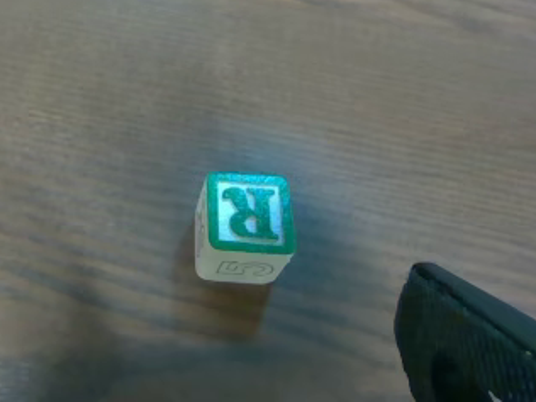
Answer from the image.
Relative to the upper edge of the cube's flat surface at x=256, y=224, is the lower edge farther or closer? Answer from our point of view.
closer
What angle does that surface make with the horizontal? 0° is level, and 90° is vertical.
4 deg
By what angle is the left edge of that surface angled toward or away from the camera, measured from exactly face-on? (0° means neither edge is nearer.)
11 deg toward
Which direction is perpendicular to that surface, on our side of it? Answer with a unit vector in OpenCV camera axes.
x=0.19, y=-0.41, z=-0.89
